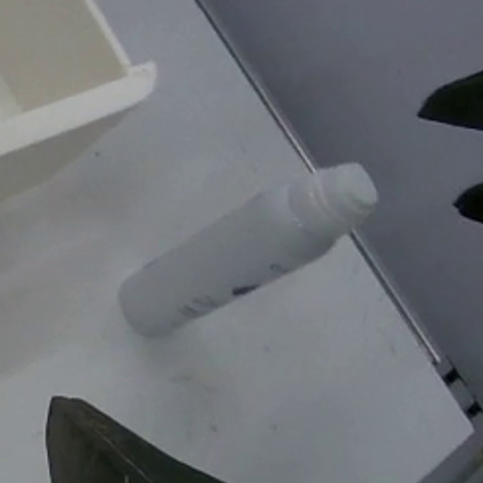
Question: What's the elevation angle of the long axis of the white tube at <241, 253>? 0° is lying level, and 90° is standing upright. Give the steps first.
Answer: Ends: right <371, 180>; left <126, 318>
Axis, left to right (right, down, forward): x=0.70, y=-0.43, z=-0.57
Up: x=0.69, y=-0.42, z=-0.60
Result: 88°

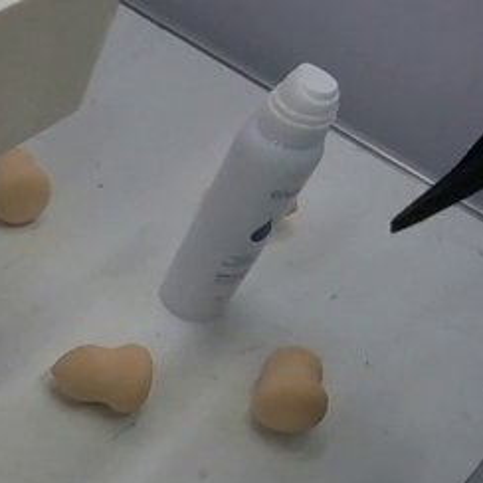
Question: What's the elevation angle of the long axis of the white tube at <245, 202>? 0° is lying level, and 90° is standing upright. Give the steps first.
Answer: Ends: upper <322, 69>; lower <179, 316>
Axis, lower to upper (right, down, forward): x=0.38, y=-0.71, z=-0.59
Up: x=0.38, y=-0.69, z=-0.62
Result: 88°

